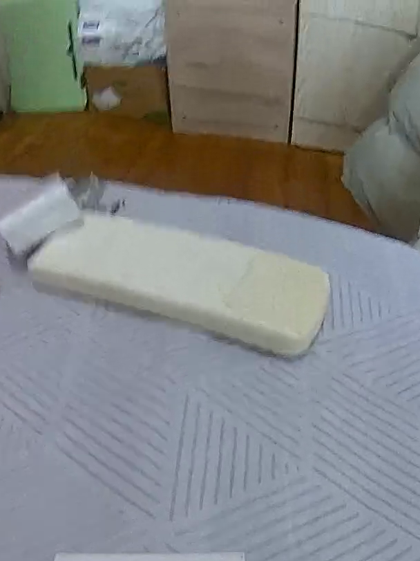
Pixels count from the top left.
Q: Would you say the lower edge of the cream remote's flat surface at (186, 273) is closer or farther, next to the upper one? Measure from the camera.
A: Closer
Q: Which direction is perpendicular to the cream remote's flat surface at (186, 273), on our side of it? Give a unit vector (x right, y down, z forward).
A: [0.00, -0.70, -0.71]
